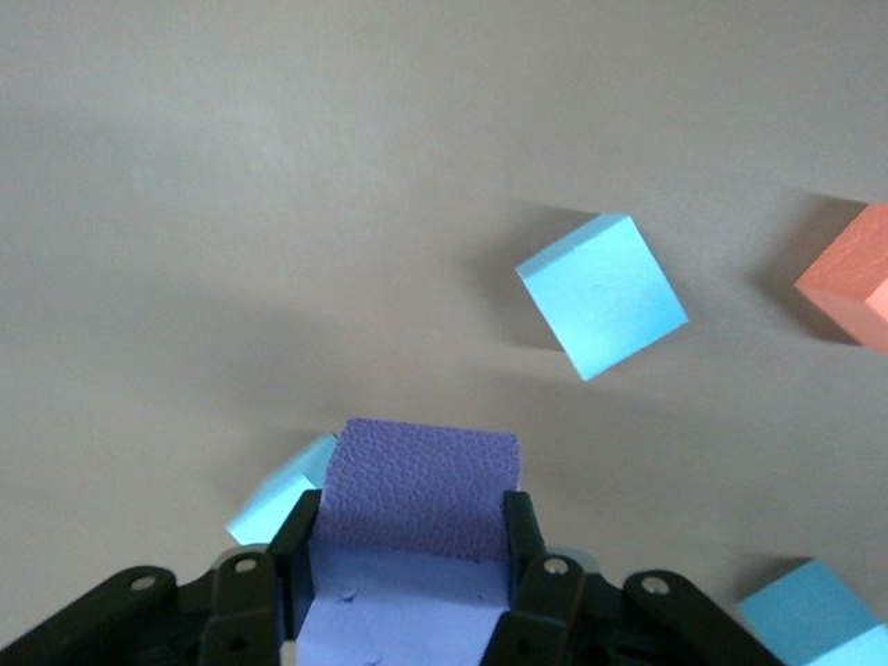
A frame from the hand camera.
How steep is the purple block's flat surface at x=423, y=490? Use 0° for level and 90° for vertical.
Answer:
78 degrees
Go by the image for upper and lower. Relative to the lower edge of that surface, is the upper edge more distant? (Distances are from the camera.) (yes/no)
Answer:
yes
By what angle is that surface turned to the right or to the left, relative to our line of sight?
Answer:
4 degrees to the right
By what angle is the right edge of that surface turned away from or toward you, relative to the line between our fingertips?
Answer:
5 degrees away from me
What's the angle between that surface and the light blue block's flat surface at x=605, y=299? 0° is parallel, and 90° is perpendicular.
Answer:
78 degrees
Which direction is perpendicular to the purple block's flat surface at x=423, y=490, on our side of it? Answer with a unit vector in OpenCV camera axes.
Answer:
[0.07, -0.91, -0.42]
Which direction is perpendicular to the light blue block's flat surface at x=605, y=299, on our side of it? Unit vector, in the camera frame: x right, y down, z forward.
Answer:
[-0.07, 0.22, -0.97]
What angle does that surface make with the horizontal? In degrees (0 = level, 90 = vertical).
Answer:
1 degree
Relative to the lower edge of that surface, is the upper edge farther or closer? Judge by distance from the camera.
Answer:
closer
